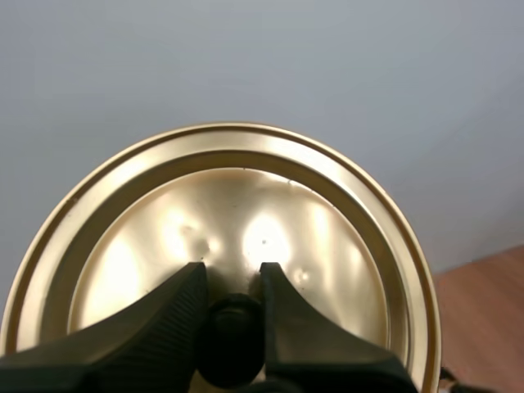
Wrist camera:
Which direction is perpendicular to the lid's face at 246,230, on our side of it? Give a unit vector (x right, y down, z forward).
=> (0.03, -0.16, -0.99)
